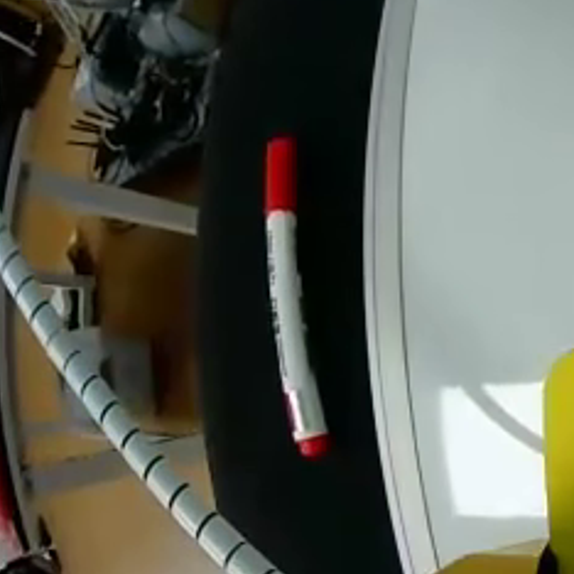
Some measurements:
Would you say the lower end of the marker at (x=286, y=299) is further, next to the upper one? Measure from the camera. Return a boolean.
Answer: false
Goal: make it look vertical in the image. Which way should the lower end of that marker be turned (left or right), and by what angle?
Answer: turn it 6° left
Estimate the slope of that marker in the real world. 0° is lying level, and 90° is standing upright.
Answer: 0°
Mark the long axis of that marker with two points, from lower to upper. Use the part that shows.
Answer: (x=314, y=457) and (x=281, y=138)
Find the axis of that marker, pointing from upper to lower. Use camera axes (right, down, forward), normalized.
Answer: [0.11, 0.97, -0.23]
